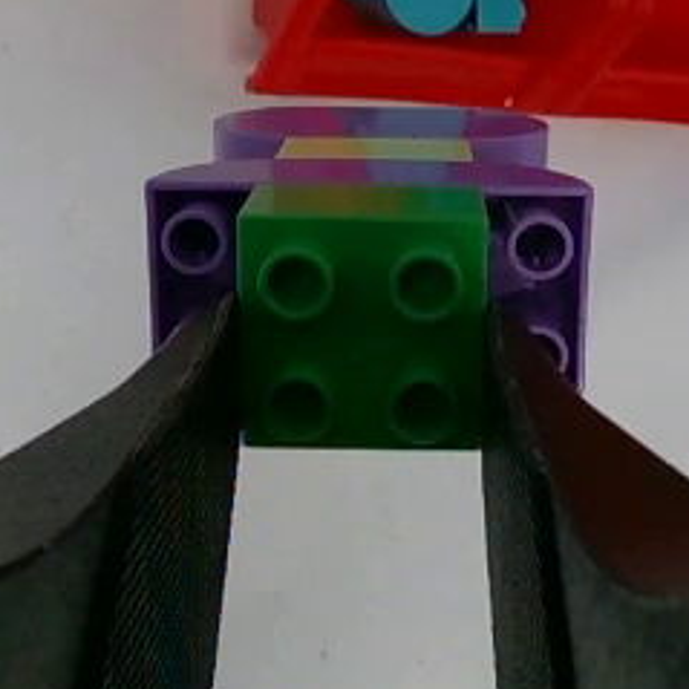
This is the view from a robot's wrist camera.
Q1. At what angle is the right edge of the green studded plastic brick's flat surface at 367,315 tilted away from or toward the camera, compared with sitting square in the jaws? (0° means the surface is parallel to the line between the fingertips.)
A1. toward by 1°

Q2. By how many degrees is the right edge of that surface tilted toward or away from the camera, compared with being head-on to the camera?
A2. toward by 4°

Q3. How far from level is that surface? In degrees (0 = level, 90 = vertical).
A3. 31°

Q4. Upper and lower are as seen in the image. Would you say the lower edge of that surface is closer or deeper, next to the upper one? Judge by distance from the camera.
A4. deeper

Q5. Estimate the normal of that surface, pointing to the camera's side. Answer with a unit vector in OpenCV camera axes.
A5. [-0.08, 0.29, -0.95]

